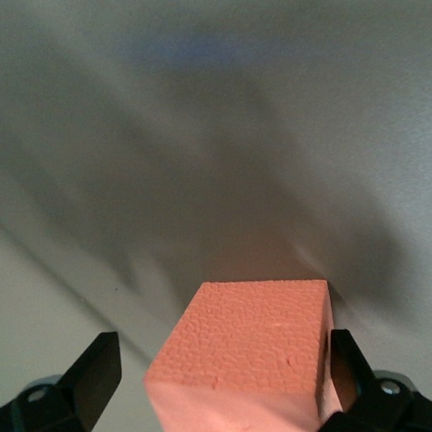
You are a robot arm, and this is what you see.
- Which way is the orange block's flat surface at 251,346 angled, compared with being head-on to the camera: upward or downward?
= up
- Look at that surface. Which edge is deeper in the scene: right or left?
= left
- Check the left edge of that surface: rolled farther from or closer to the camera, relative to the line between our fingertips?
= farther
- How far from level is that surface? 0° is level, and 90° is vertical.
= 87 degrees
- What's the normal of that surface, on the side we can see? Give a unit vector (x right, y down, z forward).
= x=-0.20, y=-0.90, z=-0.38
